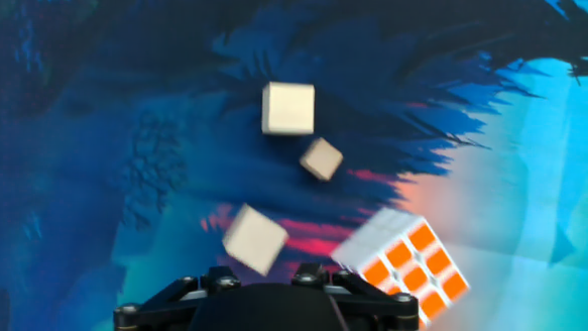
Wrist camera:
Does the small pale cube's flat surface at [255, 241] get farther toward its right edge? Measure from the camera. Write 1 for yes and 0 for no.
1

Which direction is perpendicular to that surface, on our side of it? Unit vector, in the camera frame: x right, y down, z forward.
[0.22, 0.01, -0.98]

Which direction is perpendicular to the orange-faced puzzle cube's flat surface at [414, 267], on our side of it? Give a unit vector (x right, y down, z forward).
[0.22, 0.00, -0.97]

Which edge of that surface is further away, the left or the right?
Right

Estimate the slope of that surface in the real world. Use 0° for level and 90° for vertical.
0 degrees

